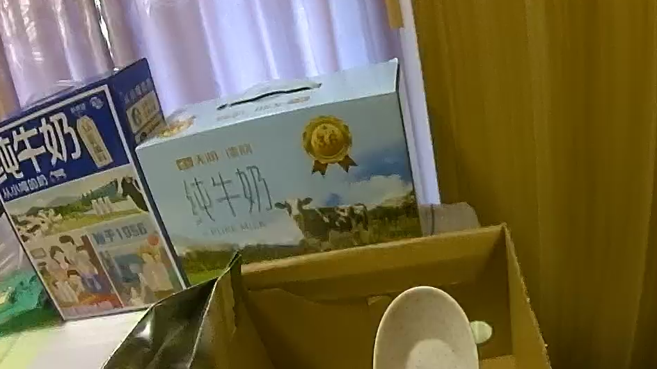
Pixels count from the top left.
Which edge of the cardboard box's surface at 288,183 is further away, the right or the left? left
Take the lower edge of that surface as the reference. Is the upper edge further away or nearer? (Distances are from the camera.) nearer
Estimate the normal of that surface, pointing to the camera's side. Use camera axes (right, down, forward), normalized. [-0.13, 0.42, -0.90]
